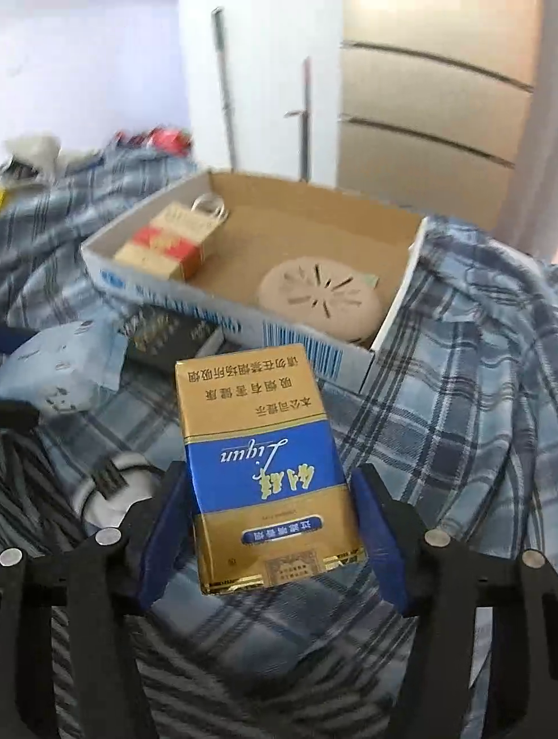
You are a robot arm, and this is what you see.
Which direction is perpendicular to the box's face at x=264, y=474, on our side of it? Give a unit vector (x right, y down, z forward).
(0.10, -0.51, -0.85)

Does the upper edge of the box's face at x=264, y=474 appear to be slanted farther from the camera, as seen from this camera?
Yes.

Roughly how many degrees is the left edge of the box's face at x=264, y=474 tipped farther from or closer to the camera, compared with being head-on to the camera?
Closer by 3°.

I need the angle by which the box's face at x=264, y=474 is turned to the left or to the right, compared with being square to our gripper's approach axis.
Right by 5°.

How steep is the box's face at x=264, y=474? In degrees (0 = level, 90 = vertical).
9°.

